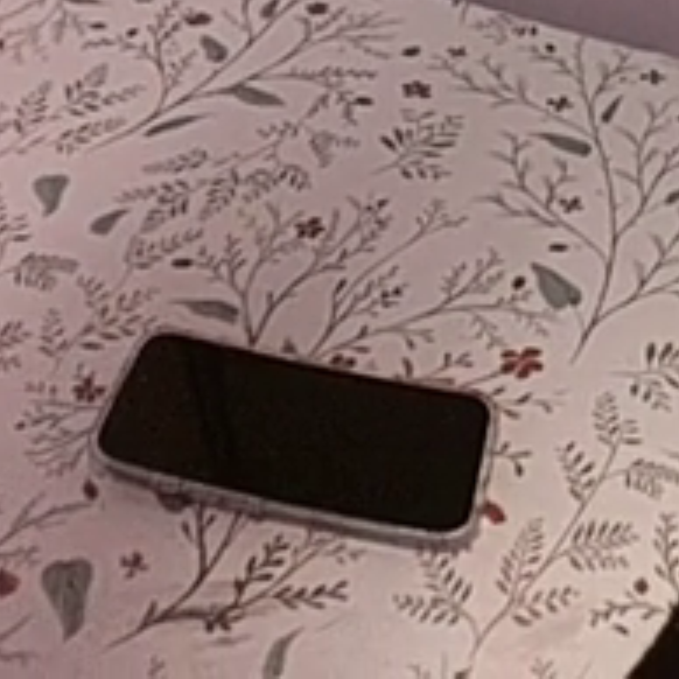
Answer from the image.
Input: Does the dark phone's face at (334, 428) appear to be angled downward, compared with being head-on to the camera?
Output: No.
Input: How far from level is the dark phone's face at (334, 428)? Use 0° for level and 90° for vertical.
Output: 2°.
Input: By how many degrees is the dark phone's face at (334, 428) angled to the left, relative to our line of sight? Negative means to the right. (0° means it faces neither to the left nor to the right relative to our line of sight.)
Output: 4
